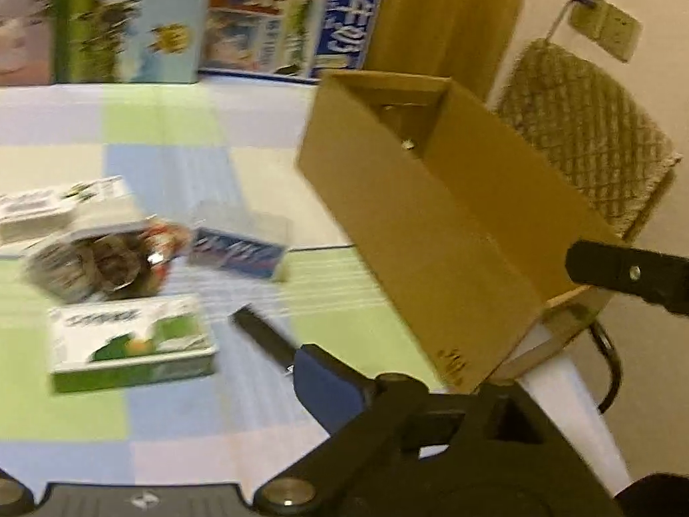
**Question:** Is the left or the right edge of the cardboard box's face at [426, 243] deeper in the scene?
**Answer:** left

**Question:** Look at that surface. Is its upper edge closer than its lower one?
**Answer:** yep

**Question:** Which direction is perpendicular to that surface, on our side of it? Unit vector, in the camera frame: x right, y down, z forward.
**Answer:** x=-0.81, y=0.16, z=-0.56

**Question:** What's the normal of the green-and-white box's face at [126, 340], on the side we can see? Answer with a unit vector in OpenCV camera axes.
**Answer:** x=0.36, y=-0.70, z=-0.62

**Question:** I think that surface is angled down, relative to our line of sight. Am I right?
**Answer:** nope

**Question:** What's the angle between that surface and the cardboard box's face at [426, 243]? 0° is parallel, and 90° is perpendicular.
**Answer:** 87 deg

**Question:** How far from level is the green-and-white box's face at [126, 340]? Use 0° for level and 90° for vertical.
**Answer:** 1 deg

